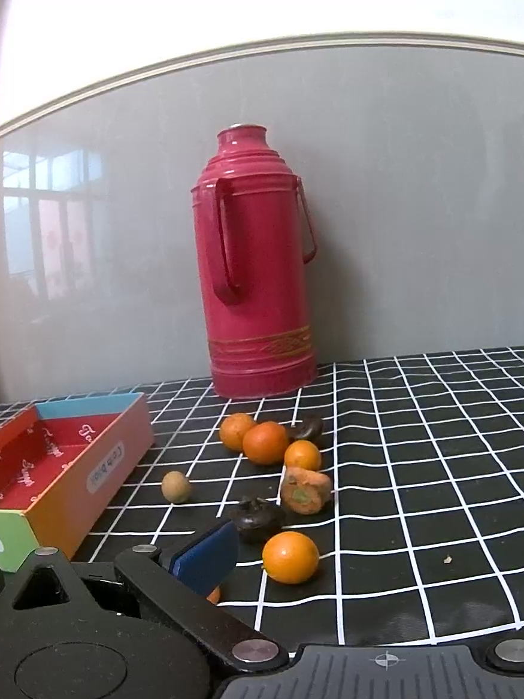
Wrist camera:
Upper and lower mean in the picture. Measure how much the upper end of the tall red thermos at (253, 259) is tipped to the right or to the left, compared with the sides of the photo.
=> 4 degrees to the left
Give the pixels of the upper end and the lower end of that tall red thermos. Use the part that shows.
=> (249, 122) and (266, 397)
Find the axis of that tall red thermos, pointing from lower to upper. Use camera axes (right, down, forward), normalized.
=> x=-0.11, y=-0.97, z=-0.21
